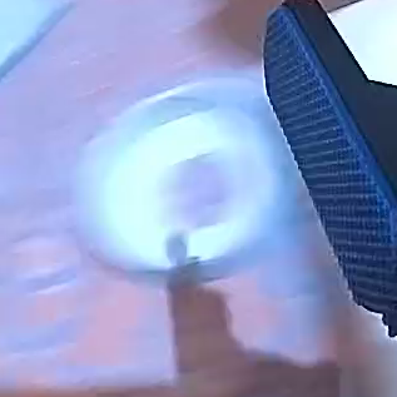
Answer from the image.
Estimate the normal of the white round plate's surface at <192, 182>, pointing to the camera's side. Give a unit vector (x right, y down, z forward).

[-0.28, -0.36, -0.89]

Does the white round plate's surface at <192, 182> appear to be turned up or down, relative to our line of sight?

Up.

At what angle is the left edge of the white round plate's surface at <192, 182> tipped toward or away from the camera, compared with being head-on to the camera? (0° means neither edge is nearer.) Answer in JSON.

{"direction": "away", "degrees": 18}

